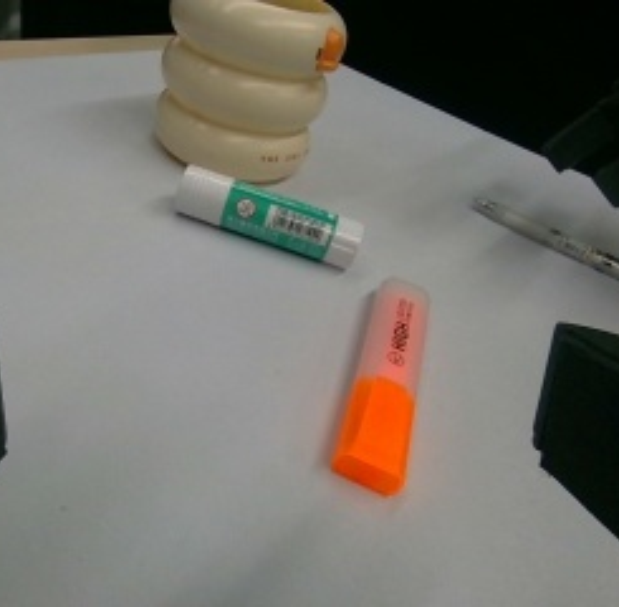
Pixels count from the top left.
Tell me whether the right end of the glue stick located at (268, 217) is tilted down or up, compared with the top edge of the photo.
down
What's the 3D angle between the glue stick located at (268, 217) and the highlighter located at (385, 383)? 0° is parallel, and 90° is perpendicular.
85 degrees
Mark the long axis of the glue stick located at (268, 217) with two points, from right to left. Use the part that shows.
(357, 249) and (179, 186)
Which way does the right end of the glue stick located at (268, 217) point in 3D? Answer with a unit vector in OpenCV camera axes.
(0.93, 0.35, 0.09)
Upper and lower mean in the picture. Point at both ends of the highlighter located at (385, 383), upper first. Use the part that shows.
(403, 280) and (366, 489)
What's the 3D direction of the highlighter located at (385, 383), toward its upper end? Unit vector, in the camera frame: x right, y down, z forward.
(0.22, -0.55, 0.80)
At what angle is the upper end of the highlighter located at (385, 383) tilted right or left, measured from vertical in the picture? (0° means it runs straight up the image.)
right by 10 degrees
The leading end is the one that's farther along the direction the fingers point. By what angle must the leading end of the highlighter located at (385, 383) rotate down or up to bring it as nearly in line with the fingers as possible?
turn it down by 19 degrees
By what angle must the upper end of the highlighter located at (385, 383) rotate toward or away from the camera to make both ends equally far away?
turn it toward the camera by 50 degrees
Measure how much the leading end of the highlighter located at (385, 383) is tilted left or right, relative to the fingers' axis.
right by 21 degrees
